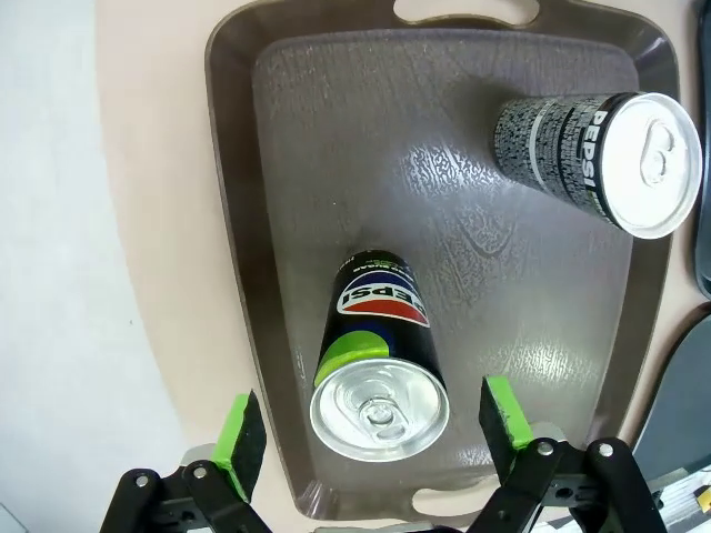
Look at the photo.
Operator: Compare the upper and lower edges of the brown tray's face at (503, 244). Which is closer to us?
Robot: Upper.
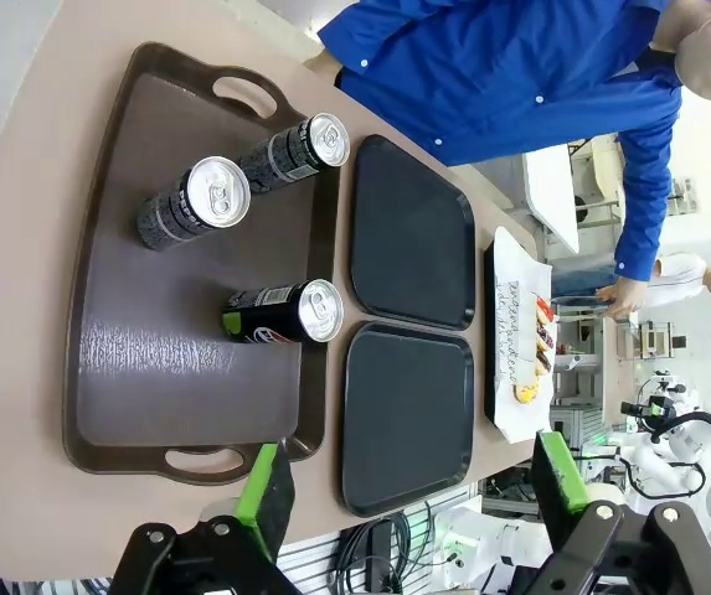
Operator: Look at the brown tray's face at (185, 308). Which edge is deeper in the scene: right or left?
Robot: Right.
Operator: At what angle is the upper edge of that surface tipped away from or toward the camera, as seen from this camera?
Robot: Away by 4 deg.
